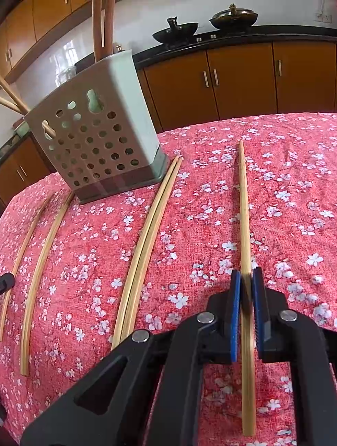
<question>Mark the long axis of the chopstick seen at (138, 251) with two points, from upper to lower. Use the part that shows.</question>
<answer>(177, 156) and (114, 350)</answer>
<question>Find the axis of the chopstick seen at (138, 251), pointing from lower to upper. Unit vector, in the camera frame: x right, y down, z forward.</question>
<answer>[0.25, -0.77, 0.59]</answer>
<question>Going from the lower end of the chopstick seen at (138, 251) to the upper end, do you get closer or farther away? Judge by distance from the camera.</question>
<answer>Farther away</answer>
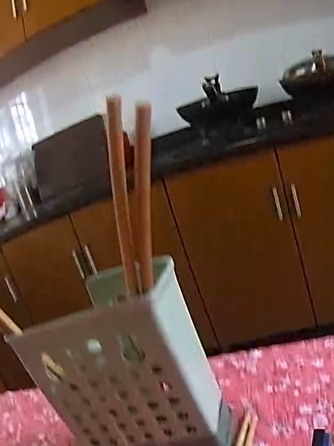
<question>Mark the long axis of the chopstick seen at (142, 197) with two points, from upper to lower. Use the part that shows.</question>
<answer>(144, 102) and (148, 292)</answer>
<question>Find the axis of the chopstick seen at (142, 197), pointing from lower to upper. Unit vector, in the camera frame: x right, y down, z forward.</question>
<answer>[-0.02, -0.86, -0.51]</answer>
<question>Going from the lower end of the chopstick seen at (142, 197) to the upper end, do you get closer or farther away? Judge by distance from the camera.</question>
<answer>Closer</answer>
